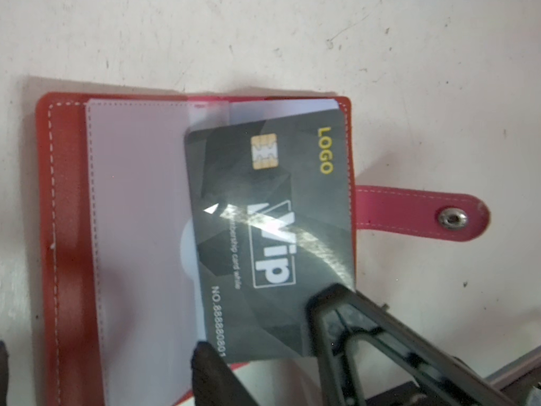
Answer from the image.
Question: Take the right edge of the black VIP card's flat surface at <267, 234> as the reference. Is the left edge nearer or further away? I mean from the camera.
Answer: Nearer.

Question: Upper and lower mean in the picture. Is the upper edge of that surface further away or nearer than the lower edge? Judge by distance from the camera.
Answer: Nearer.

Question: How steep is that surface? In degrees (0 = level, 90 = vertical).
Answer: 22°.

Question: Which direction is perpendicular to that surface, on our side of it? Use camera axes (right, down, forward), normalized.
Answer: x=0.51, y=0.21, z=-0.83

